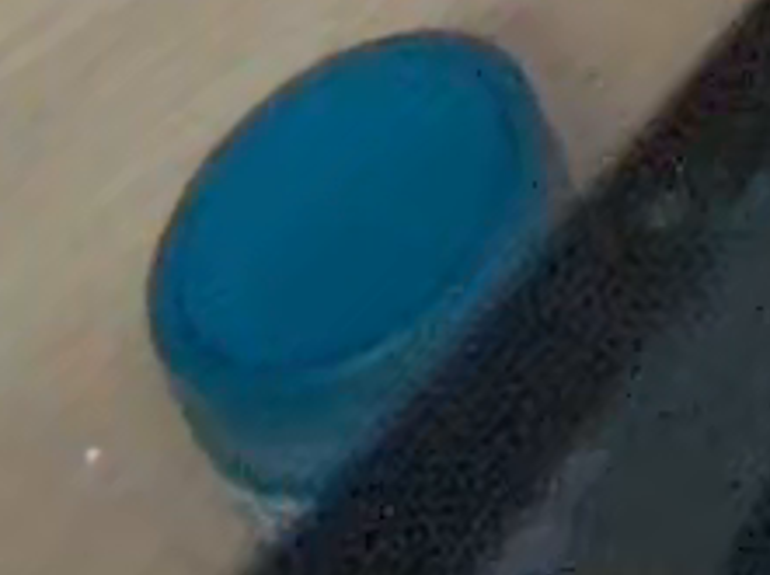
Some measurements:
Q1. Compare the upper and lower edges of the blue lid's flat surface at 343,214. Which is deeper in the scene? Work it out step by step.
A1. Normal (right, down, forward): [-0.31, -0.54, -0.78]
Result: upper

